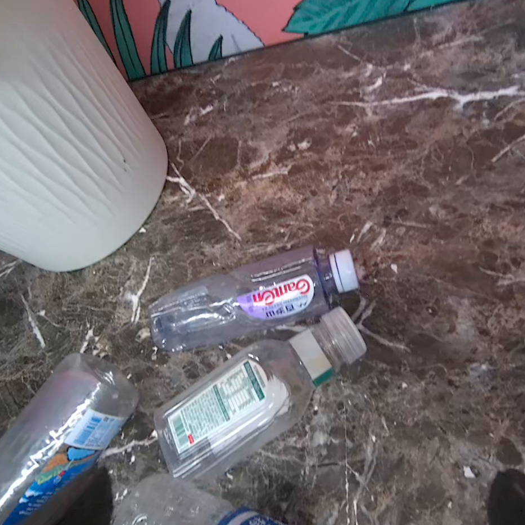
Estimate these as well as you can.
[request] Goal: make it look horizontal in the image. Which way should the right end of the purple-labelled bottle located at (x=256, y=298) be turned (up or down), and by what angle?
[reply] Turn it down by 18 deg.
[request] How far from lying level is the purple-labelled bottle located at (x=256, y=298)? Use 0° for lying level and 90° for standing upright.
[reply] 1 deg.
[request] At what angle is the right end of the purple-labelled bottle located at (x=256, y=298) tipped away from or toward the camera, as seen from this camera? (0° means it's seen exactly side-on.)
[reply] Toward by 18 deg.
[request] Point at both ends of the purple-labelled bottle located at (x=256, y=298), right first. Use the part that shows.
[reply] (x=354, y=266) and (x=150, y=333)
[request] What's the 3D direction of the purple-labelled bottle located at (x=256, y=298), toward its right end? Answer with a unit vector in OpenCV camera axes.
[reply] [0.92, -0.30, -0.24]
